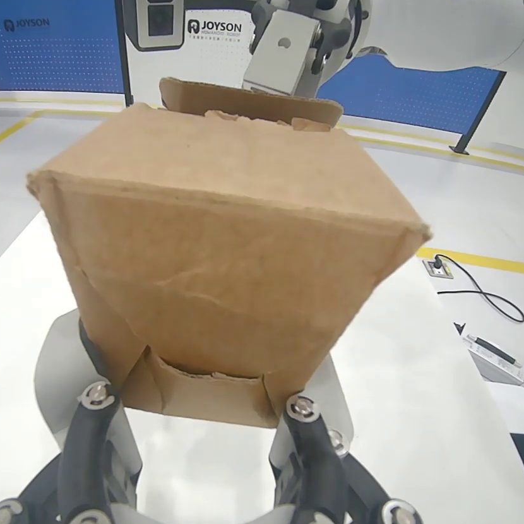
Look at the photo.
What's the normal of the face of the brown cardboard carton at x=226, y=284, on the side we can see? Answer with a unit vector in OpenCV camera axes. [0.04, 0.51, -0.86]
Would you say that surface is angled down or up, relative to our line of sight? Down.
